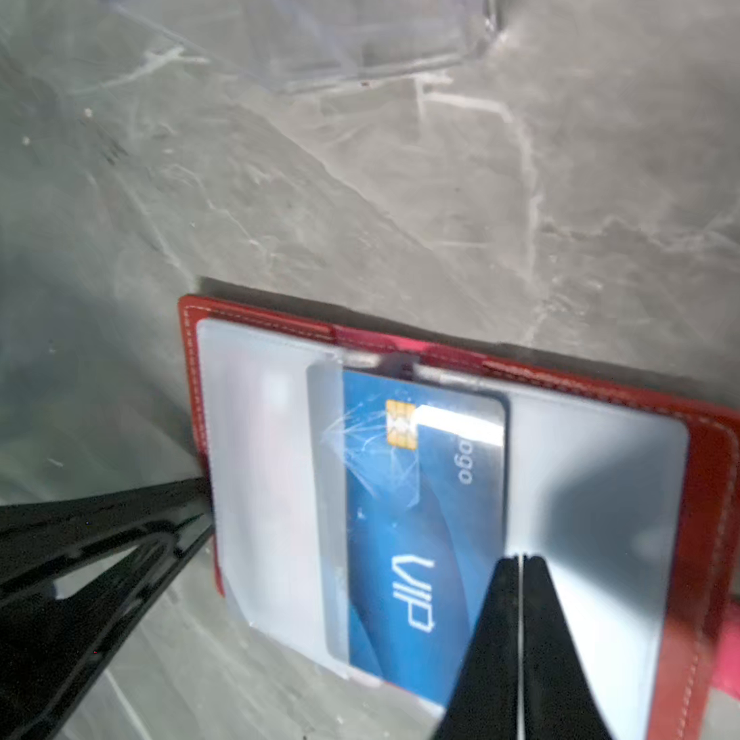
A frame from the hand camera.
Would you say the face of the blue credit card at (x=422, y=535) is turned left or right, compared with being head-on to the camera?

left

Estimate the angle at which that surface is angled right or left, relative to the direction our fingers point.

left by 20 deg

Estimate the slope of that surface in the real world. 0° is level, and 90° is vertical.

3 deg

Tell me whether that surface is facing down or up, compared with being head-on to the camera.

down

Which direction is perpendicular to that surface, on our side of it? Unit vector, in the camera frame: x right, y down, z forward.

x=-0.58, y=0.29, z=-0.76

